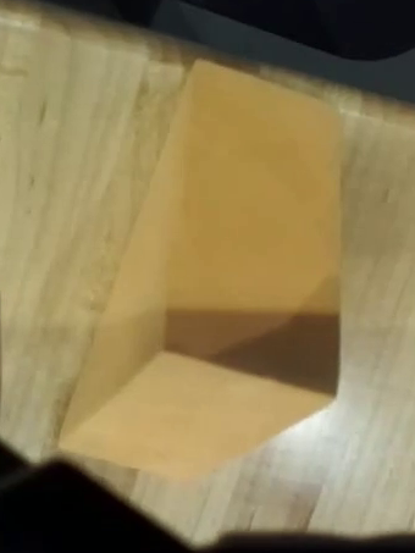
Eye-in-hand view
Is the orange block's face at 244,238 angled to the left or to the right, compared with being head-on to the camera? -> To the right.
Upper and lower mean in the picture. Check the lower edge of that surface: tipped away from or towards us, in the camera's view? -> Towards us.
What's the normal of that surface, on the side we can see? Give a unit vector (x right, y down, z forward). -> (0.36, -0.42, -0.83)
